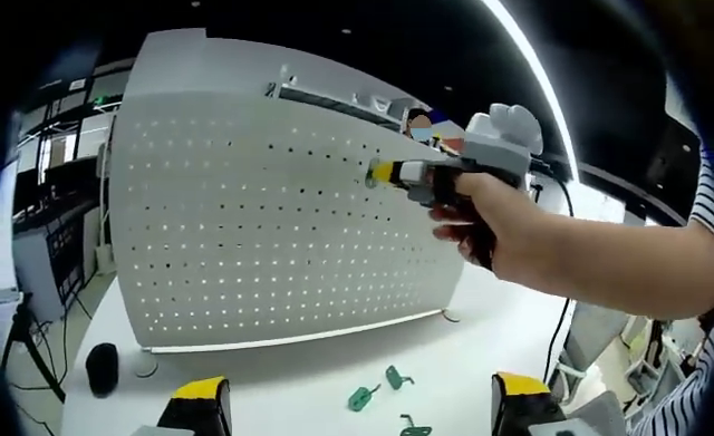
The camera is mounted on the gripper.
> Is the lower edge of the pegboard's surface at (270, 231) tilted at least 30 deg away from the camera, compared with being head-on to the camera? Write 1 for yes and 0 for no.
0
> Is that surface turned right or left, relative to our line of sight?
right
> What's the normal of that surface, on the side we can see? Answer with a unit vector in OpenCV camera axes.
(0.49, 0.26, -0.83)
